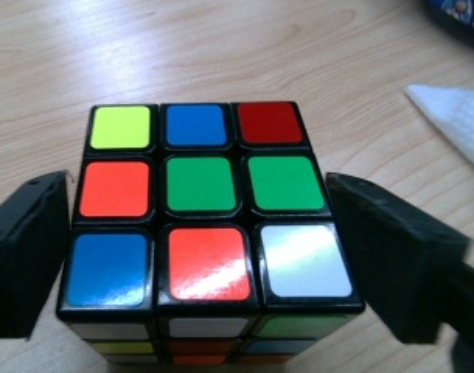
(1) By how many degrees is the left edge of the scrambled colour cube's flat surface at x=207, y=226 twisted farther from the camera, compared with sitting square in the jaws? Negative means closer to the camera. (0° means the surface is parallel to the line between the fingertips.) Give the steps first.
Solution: Normal (right, down, forward): (0.13, -0.57, -0.81)
Line between the fingertips: (0.97, 0.00, 0.22)
Result: 3
